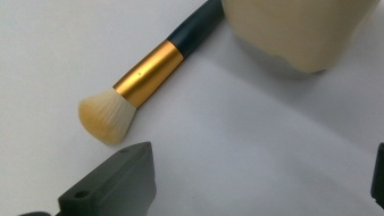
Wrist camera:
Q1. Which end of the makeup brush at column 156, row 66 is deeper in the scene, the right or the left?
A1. the right end

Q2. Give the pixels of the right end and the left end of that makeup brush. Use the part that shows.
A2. column 222, row 3 and column 88, row 132

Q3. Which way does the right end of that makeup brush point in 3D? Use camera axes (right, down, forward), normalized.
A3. [0.68, -0.72, 0.14]

